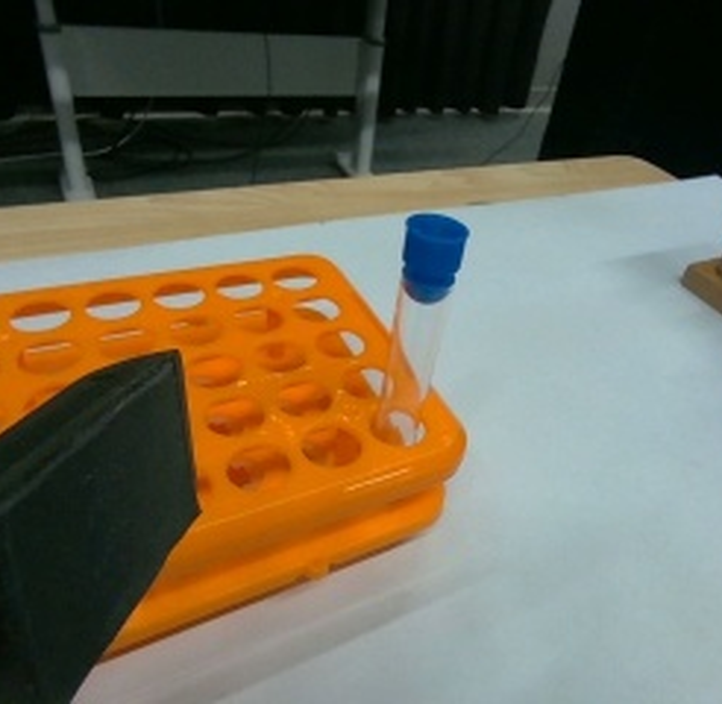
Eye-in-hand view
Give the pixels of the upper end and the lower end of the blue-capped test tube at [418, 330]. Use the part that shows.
[443, 215] and [393, 444]
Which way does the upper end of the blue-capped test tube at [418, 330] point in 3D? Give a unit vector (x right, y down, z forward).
(0.12, -0.77, -0.63)
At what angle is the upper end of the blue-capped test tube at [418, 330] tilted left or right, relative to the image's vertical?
Right by 12°
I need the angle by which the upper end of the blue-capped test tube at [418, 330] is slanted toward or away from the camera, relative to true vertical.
0°
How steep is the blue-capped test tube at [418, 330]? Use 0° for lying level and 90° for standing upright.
89°
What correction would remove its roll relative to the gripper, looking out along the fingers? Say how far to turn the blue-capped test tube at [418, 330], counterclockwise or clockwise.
Turn it counterclockwise by 12°
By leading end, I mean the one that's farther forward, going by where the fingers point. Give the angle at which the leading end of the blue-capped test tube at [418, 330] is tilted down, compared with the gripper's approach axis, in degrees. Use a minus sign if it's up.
70
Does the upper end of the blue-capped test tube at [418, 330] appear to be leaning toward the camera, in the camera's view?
Yes
